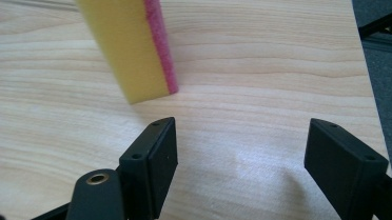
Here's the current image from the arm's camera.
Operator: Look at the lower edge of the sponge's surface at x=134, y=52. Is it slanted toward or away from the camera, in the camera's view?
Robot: Away from the camera
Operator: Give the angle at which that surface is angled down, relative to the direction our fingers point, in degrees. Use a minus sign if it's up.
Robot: 40
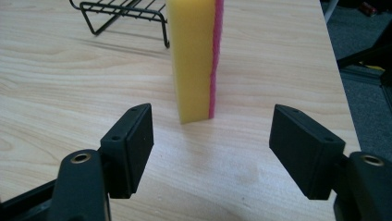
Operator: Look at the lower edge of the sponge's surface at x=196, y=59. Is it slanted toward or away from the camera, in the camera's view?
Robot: Away from the camera
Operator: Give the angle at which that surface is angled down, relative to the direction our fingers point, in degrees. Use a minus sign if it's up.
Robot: 33
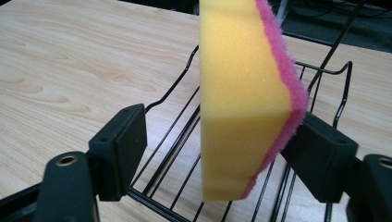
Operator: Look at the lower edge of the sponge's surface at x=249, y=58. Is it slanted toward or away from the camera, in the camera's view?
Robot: Toward the camera
